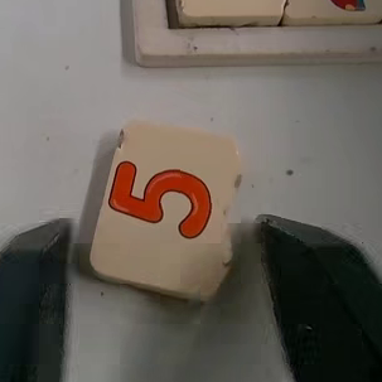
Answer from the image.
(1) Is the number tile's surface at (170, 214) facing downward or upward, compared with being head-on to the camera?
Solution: up
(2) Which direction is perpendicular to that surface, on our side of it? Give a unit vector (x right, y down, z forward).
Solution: x=0.12, y=-0.35, z=-0.93
